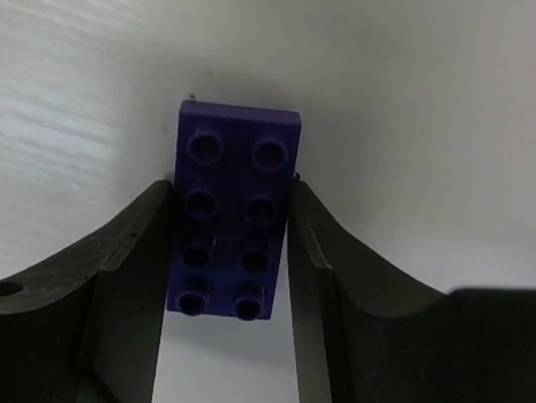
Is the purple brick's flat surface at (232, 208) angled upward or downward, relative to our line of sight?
down
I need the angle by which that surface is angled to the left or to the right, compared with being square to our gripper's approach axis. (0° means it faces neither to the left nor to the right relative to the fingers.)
right by 4°
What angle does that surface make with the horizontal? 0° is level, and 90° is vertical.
1°
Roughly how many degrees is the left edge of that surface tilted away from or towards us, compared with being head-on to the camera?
towards by 2°
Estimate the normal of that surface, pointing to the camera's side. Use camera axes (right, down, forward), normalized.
(0.09, 0.48, -0.87)
